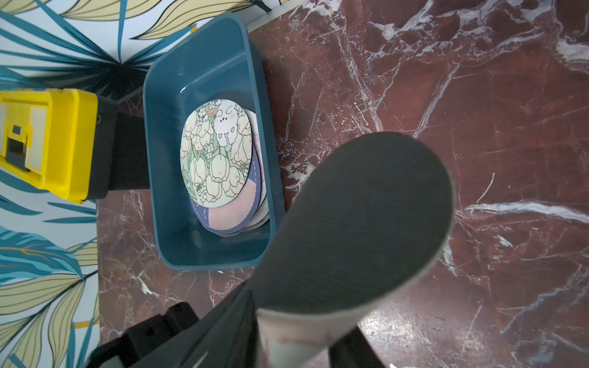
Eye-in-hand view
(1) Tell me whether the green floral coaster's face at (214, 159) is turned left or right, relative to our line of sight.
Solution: Left.
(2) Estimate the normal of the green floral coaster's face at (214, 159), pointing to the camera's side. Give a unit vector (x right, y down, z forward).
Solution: (-0.44, 0.01, -0.90)
